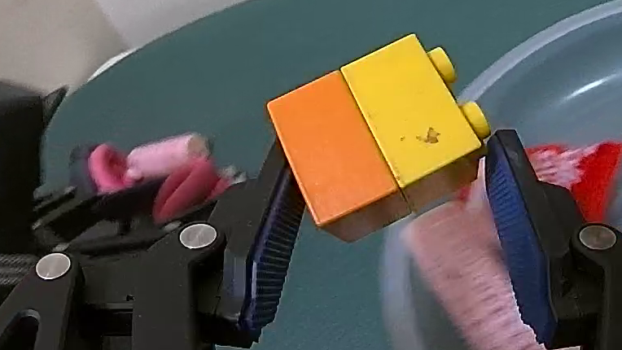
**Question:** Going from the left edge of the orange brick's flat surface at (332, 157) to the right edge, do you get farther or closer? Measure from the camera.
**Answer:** Closer

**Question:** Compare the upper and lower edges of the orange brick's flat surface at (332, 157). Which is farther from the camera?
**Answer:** Upper

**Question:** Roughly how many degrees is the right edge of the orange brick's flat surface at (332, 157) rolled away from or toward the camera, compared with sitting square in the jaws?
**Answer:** Toward by 8°

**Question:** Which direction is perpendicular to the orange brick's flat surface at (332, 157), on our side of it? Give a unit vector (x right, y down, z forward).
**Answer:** x=-0.29, y=-0.28, z=-0.91

